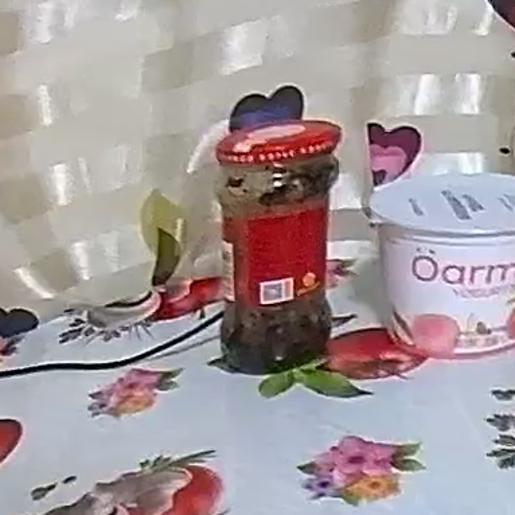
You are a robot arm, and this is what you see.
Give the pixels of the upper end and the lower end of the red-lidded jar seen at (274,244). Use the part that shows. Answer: (281,118) and (276,371)
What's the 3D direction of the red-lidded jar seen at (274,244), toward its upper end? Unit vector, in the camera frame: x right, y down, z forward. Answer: [-0.08, -0.93, -0.36]
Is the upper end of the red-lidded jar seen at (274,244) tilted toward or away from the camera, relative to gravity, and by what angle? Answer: 2° toward
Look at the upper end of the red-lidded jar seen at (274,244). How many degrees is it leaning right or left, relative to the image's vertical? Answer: 1° right
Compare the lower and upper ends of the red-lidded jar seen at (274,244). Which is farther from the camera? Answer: Lower
